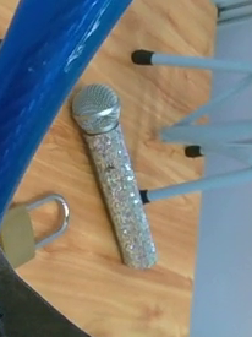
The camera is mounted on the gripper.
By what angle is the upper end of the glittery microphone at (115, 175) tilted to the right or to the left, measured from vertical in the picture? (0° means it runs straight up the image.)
Left by 17°

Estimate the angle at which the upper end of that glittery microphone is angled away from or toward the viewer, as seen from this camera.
Toward by 28°

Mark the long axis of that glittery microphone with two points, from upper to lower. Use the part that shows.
(87, 85) and (144, 268)

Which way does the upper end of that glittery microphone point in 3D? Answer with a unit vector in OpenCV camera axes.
[-0.25, -0.86, -0.45]

